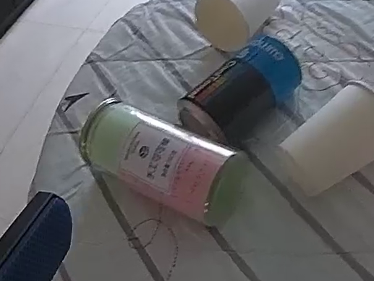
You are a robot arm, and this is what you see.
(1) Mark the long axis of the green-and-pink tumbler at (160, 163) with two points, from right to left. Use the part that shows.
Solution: (237, 199) and (83, 124)
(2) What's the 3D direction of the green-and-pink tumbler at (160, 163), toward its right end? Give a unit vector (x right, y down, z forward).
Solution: x=0.83, y=0.37, z=-0.41
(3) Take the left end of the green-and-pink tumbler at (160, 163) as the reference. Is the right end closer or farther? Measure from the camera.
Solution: closer
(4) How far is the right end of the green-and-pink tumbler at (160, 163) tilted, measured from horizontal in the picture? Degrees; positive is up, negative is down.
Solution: -26
